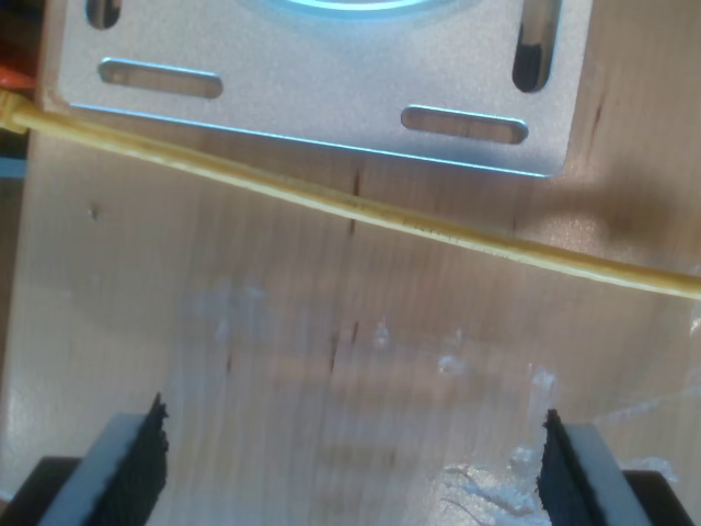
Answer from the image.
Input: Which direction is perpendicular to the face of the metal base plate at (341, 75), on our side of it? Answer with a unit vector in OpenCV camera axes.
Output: (-0.02, 0.13, -0.99)
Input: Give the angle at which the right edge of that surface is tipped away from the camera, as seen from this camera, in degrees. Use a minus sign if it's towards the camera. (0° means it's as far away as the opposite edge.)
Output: -2
